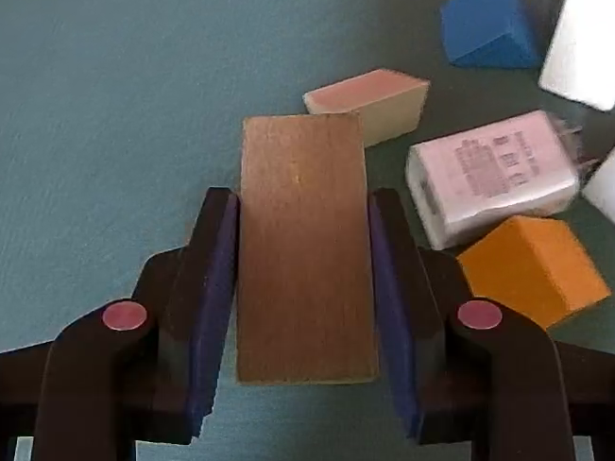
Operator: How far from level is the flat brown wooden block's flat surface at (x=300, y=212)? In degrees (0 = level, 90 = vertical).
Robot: 5 degrees
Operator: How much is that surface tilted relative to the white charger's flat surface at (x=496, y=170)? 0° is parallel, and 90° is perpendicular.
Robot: 4 degrees
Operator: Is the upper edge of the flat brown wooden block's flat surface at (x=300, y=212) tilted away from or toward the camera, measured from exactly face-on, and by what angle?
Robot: away from the camera by 21 degrees
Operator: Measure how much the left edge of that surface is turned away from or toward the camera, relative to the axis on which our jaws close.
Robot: 0 degrees
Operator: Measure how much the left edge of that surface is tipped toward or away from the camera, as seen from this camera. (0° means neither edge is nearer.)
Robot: 0 degrees
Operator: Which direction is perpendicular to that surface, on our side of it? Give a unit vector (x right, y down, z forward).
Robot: [0.01, -0.33, -0.94]
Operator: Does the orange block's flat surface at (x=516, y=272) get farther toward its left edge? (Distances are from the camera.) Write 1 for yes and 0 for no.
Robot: 1
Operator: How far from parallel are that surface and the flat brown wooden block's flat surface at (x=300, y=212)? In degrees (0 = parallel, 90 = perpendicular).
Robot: 44 degrees
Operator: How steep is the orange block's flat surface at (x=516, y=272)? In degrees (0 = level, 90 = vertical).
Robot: 44 degrees
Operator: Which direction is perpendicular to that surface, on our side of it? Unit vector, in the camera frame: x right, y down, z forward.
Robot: [-0.66, -0.07, -0.74]
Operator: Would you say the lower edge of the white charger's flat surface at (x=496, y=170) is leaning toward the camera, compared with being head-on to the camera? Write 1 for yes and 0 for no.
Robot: 1
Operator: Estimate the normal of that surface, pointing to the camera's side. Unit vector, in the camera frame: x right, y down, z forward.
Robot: [-0.05, -0.38, -0.92]
